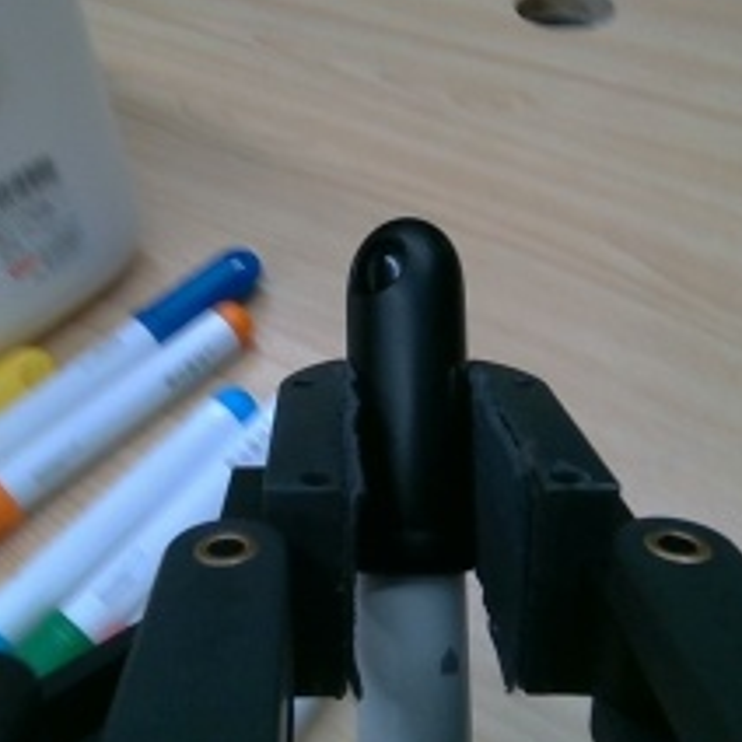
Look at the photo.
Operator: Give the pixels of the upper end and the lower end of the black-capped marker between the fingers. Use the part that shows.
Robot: column 404, row 218 and column 427, row 572
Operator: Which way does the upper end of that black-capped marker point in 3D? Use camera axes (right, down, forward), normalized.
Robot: (-0.05, -0.97, 0.22)
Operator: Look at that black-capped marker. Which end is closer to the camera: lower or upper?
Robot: Lower
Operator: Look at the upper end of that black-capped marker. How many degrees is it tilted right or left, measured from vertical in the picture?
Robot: 4° left
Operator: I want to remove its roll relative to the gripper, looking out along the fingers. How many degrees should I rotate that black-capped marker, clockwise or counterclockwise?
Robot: Turn it 3° clockwise
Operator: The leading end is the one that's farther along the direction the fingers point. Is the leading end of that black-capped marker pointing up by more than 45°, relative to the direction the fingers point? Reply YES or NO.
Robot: YES
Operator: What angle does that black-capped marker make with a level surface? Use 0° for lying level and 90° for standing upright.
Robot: 27°
